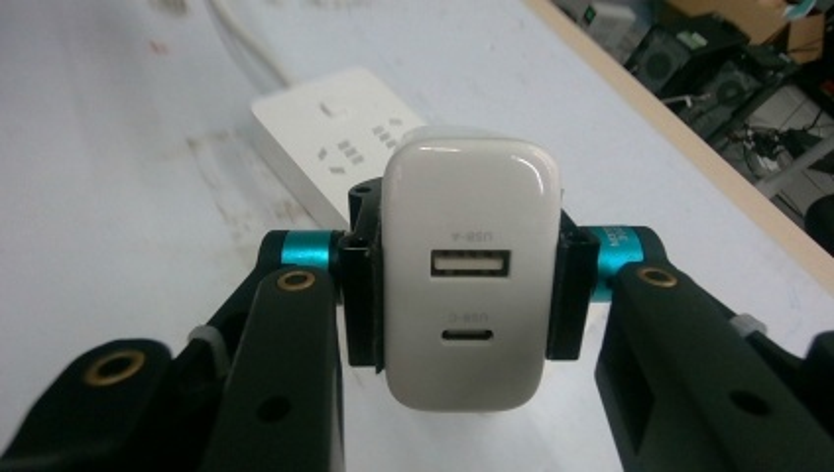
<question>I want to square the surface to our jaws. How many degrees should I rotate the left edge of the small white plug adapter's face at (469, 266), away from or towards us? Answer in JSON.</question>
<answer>{"turn": "towards", "degrees": 2}</answer>
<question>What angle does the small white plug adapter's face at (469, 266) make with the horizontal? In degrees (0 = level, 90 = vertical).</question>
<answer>50 degrees.</answer>
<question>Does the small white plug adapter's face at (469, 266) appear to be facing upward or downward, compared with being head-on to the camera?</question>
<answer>Down.</answer>
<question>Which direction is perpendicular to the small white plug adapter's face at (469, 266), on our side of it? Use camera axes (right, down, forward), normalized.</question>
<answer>(-0.02, 0.25, -0.97)</answer>
